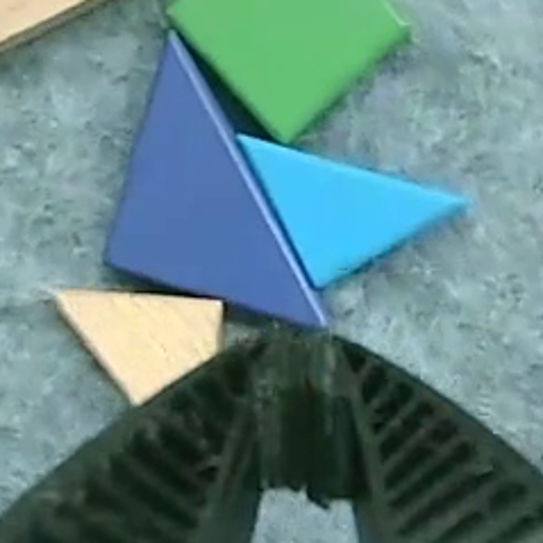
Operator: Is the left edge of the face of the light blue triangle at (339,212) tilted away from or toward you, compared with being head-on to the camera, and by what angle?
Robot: 3 degrees away
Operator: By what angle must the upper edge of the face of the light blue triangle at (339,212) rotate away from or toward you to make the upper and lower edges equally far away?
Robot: turn it 1 degree away from me
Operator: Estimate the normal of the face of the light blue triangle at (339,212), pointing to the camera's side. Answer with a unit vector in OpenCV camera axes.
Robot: [-0.12, 0.07, -0.99]
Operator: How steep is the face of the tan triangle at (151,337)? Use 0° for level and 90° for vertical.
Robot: 1 degree
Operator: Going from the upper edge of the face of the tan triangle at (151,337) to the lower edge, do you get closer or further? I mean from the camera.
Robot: further
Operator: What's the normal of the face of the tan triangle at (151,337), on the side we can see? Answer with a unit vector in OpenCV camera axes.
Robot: [-0.04, 0.10, -0.99]
